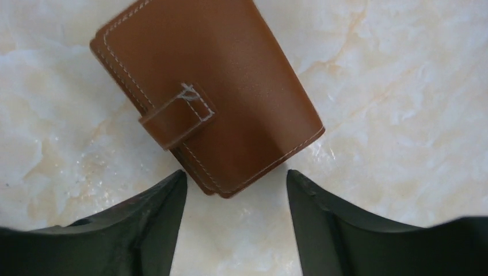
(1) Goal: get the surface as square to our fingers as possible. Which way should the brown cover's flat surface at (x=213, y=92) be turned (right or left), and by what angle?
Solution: turn it 7 degrees left
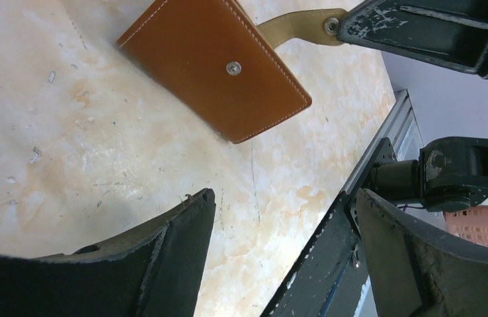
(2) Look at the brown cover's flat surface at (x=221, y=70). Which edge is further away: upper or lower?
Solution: lower
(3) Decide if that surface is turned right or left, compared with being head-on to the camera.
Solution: left
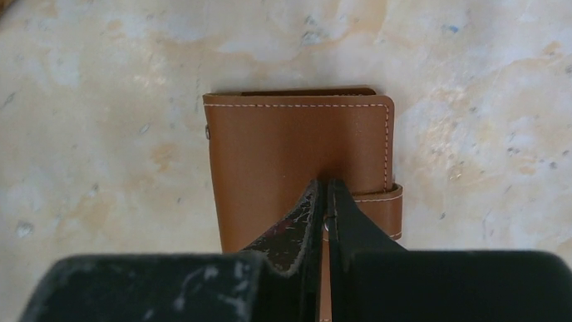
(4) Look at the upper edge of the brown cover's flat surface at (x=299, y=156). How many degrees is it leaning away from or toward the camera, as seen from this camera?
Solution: 20 degrees toward
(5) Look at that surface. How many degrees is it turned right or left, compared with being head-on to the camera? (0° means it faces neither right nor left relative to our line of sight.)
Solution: 7 degrees left
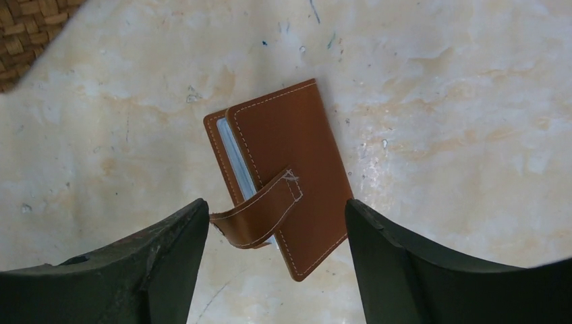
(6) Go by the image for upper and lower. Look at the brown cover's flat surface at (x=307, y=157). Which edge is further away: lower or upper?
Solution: upper
